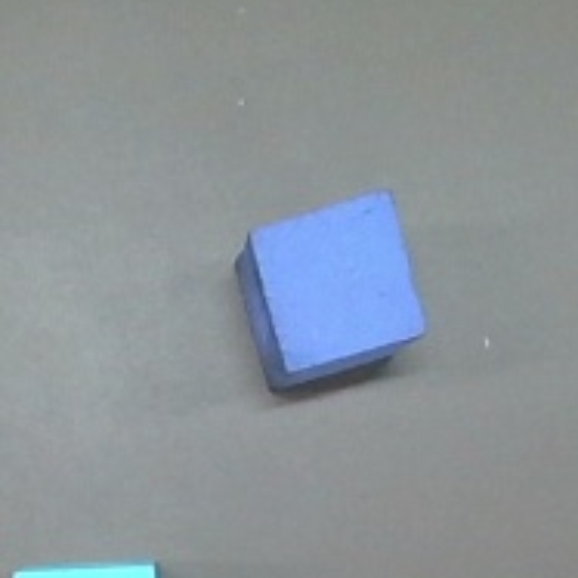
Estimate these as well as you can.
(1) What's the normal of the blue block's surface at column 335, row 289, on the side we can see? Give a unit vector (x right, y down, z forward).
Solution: (0.07, -0.10, -0.99)
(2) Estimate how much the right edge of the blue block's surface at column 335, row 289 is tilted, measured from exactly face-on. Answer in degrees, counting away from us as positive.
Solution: 6
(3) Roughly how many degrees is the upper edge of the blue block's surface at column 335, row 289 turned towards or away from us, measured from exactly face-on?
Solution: 6° away
